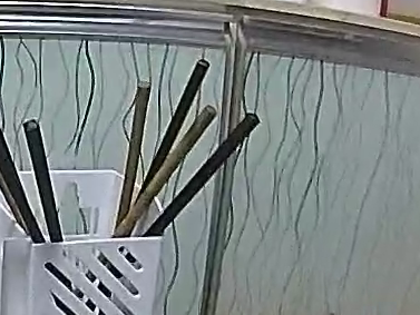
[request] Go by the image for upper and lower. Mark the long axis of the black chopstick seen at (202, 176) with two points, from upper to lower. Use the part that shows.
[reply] (256, 114) and (148, 239)
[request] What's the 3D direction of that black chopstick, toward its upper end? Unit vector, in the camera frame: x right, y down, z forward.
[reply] [0.62, -0.72, -0.31]
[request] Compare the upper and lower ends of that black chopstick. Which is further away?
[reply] the lower end
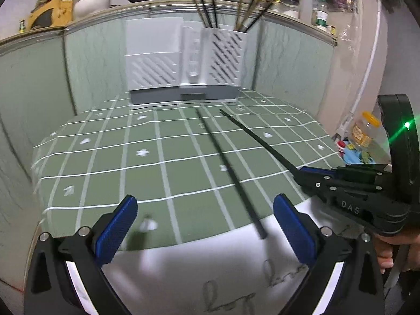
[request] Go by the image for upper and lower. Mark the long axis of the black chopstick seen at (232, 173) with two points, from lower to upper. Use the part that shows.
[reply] (265, 238) and (196, 109)
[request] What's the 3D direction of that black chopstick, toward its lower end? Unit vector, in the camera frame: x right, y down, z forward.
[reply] [0.30, 0.65, -0.70]
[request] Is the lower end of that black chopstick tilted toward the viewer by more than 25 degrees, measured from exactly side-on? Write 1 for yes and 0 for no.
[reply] 1
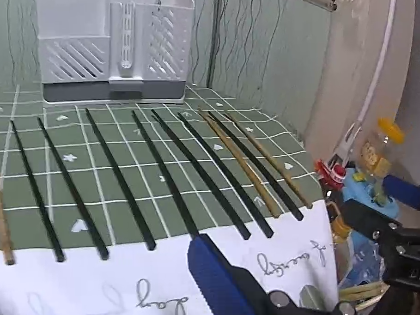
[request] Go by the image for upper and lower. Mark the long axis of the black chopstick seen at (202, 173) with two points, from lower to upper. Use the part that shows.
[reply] (248, 238) and (151, 110)
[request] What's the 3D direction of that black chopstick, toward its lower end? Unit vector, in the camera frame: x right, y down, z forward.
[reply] [0.52, 0.58, -0.63]
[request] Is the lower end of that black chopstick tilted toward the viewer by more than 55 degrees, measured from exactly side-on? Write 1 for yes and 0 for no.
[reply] 0
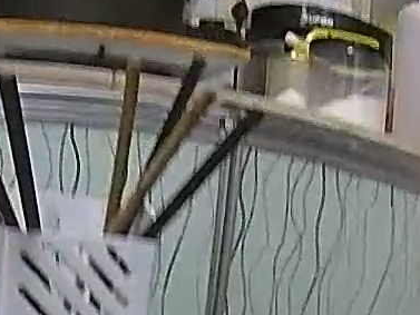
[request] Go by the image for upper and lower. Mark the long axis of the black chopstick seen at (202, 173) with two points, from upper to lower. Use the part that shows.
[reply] (258, 110) and (147, 238)
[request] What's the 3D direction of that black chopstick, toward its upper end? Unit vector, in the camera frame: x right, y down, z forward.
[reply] [0.63, -0.77, -0.10]
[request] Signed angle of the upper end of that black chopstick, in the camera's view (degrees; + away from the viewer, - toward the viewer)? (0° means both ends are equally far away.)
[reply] -7
